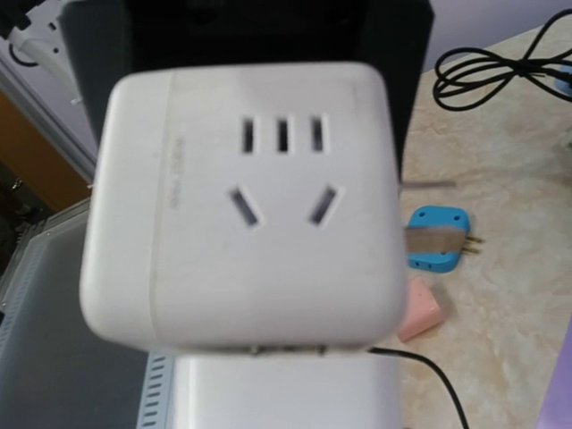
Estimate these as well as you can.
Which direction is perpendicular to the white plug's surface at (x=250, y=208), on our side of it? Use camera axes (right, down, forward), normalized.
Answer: x=-0.03, y=-0.42, z=-0.91
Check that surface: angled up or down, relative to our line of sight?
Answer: up
